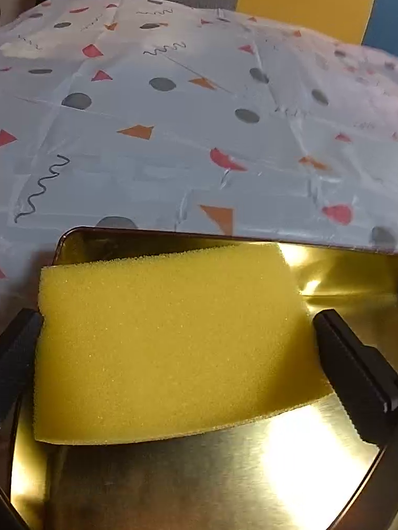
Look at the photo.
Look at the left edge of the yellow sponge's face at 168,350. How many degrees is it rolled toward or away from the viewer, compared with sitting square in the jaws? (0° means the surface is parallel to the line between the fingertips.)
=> 2° toward
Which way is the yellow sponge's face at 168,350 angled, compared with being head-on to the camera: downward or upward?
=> up
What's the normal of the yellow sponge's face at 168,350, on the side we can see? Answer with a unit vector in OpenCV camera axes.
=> x=0.10, y=-0.51, z=-0.86
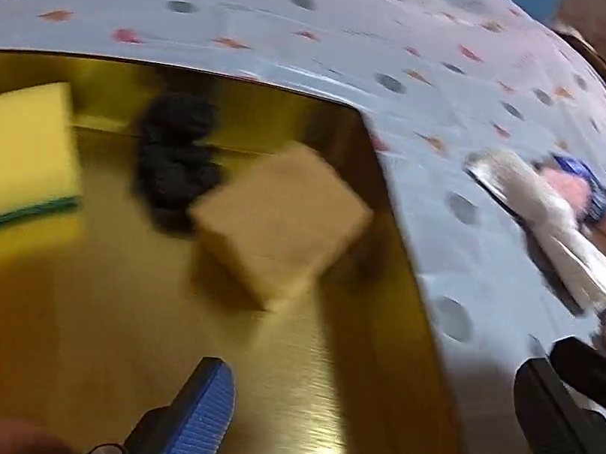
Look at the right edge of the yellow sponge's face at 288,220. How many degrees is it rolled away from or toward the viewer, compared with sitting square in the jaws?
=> 26° away
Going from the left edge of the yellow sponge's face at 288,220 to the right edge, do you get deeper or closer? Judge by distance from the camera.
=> deeper
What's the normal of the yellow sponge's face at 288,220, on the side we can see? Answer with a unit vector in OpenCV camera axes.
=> x=0.34, y=-0.55, z=-0.76
